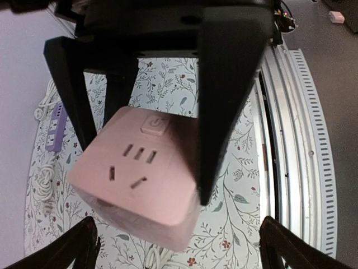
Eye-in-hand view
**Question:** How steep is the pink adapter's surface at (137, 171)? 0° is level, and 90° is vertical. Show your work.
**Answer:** Normal (right, down, forward): x=-0.04, y=-0.60, z=-0.80
Up: x=-0.25, y=-0.33, z=-0.91
Result: 21 deg

